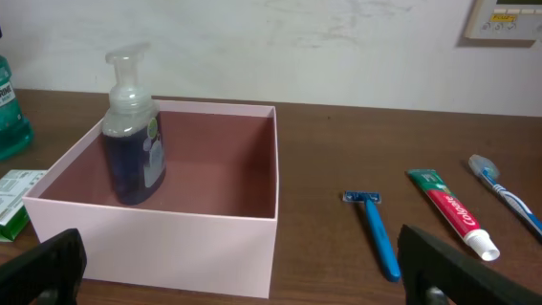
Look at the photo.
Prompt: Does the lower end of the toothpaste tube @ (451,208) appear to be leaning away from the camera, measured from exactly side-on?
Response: no

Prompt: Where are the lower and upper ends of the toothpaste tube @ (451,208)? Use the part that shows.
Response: (494,259) and (416,166)

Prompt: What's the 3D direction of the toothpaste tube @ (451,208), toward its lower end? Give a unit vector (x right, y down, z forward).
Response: (0.02, 0.49, -0.87)

